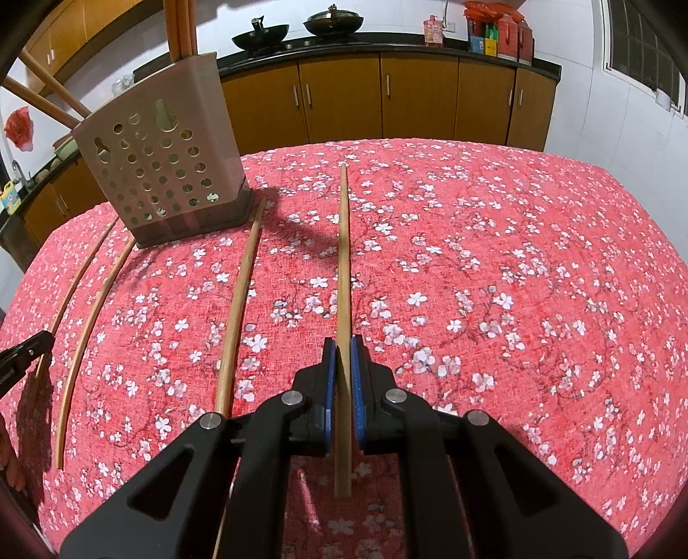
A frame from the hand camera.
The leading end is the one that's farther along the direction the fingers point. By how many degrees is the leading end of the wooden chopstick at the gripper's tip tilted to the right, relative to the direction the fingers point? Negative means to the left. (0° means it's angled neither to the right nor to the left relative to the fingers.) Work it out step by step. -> Ends: upper (344, 163); lower (343, 496)
Axis, lower to upper (right, down, forward): x=0.00, y=-0.76, z=0.66
Fingers: x=0.00, y=-0.26, z=0.97
Result: 0
